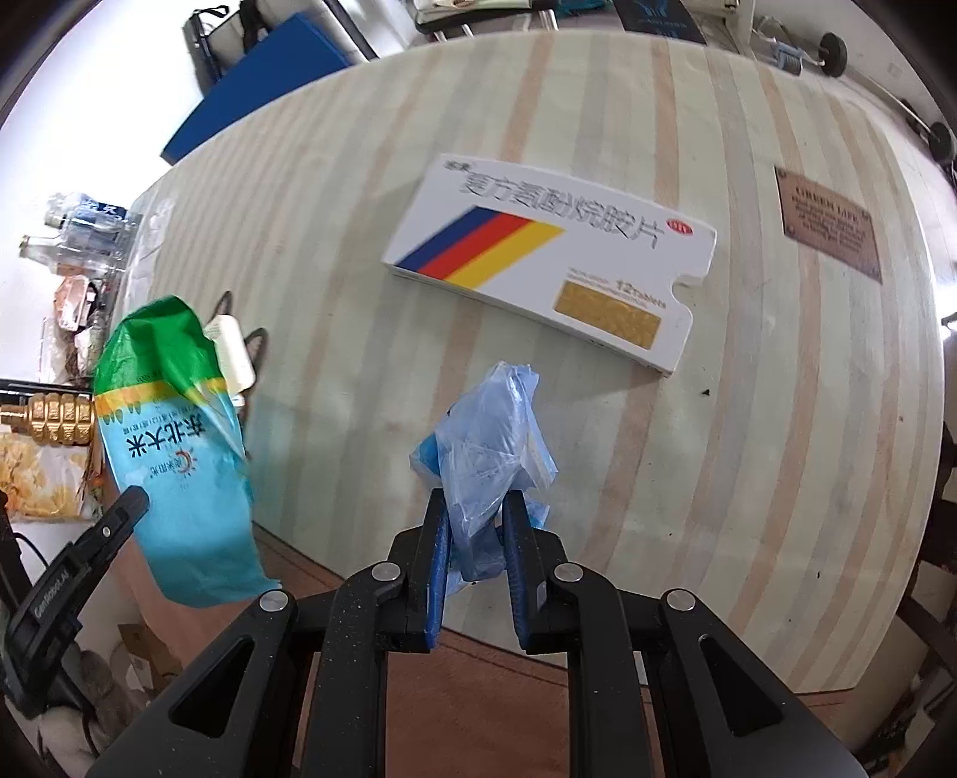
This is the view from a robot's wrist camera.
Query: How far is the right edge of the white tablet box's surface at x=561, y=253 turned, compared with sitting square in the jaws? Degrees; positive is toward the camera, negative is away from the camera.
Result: 18
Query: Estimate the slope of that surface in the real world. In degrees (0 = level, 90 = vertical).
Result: 1°.
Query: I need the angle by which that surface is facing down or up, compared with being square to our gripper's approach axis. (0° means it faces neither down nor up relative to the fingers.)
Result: Up by 19°.
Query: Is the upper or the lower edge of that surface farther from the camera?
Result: Upper.
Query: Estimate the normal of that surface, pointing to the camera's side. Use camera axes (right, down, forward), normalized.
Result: x=-0.30, y=-0.12, z=-0.95
